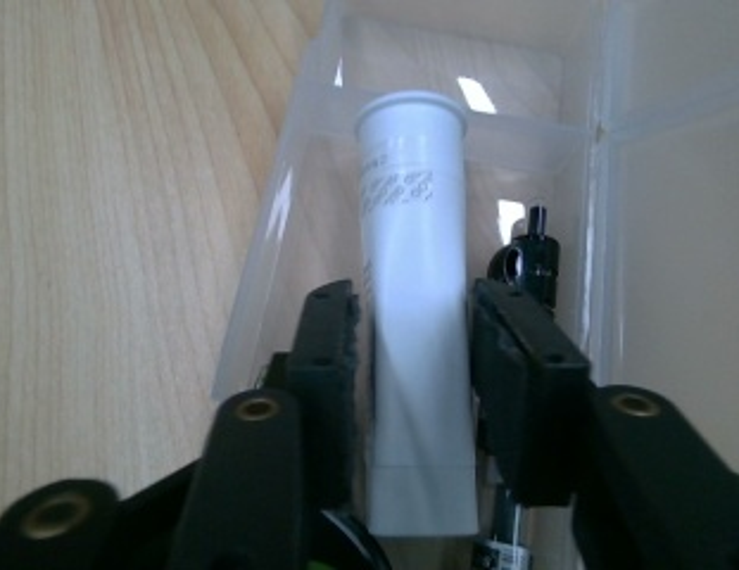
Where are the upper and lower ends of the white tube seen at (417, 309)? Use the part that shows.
(408, 92) and (427, 535)
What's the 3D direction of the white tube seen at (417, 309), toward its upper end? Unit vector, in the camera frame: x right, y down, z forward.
(-0.01, -0.93, 0.36)
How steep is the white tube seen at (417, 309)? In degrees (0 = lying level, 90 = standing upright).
4°
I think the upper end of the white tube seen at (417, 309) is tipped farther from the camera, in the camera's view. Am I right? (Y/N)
Y
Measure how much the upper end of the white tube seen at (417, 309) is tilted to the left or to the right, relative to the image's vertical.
left by 2°
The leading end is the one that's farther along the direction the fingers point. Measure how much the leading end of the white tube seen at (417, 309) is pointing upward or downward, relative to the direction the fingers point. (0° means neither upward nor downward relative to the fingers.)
up by 51°
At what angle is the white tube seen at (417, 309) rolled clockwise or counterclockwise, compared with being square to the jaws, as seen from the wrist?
CCW by 1°
